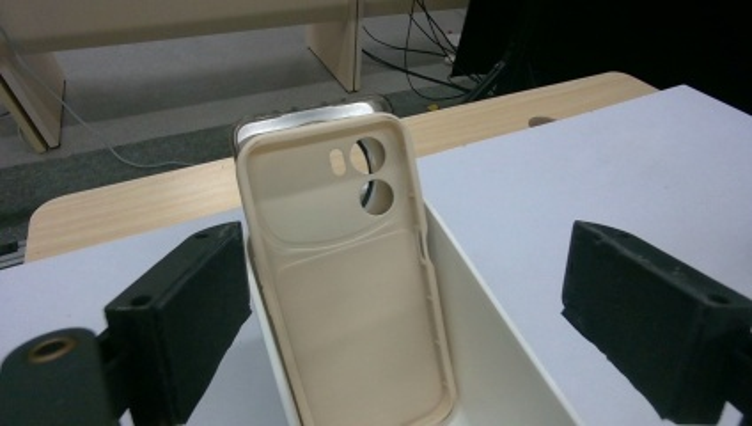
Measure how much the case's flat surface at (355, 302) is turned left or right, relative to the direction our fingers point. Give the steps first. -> Normal (right, down, forward): [0.32, 0.11, -0.94]
Fingers: [0.00, -0.30, 0.95]
Result: right by 19°
